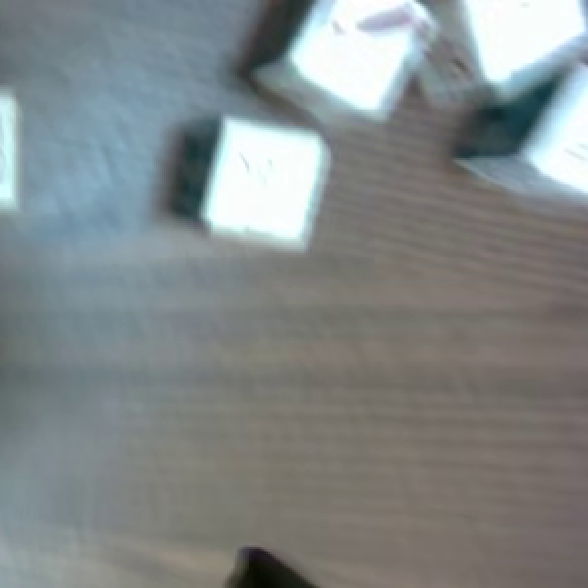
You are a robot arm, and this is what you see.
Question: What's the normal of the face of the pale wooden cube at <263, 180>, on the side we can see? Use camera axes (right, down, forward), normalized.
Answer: x=0.45, y=0.19, z=-0.87

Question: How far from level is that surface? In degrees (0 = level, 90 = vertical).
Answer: 2°.

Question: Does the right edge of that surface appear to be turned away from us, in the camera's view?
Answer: Yes.

